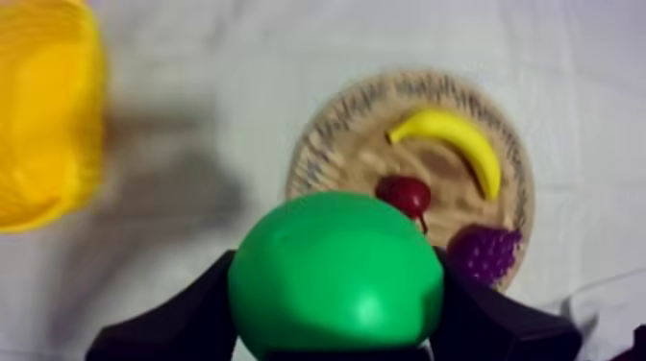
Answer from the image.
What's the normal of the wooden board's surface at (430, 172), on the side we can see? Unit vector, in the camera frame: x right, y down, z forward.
x=0.11, y=0.07, z=-0.99
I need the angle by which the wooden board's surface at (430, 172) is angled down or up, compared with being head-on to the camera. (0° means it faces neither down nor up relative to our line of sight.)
Down by 3 degrees
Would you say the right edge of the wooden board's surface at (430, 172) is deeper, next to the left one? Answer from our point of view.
Yes
